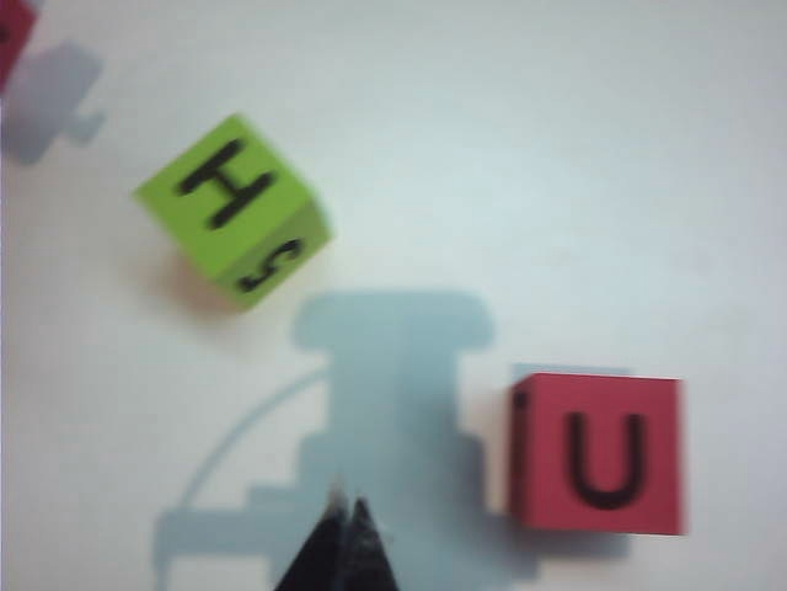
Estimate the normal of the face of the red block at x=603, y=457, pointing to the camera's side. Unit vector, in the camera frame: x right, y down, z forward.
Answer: [-0.03, -0.26, -0.97]
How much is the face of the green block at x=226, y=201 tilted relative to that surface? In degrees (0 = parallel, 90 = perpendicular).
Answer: 1°.
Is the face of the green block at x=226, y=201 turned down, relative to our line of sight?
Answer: Nope.
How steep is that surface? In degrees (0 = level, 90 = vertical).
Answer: 0°.
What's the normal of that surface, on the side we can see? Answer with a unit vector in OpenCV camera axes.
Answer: [-0.04, -0.25, -0.97]
